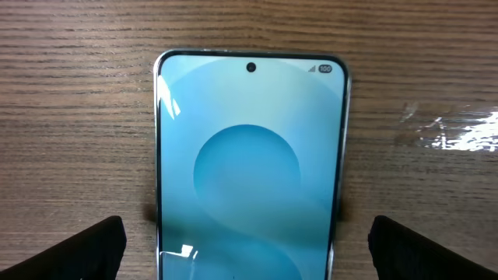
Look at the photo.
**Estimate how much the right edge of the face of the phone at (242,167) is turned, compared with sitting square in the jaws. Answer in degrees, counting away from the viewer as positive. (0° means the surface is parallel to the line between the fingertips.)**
-2

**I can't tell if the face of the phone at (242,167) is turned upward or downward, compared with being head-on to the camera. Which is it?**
down

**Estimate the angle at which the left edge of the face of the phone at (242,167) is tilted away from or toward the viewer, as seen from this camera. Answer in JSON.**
{"direction": "away", "degrees": 3}

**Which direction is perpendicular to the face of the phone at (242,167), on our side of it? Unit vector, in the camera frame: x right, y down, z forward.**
(-0.03, 0.15, -0.99)

